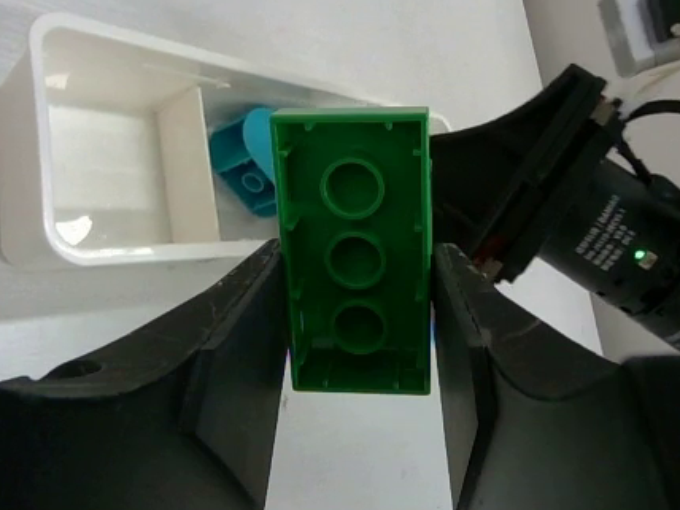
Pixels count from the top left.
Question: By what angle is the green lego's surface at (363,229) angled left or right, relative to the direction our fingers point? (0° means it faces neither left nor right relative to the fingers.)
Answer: 6 deg left

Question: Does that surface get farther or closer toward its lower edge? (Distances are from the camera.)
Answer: Farther

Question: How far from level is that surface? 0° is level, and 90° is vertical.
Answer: 65 deg

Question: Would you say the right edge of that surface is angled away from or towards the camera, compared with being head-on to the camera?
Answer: Towards

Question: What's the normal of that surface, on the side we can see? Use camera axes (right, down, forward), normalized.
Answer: (-0.17, 0.30, -0.94)

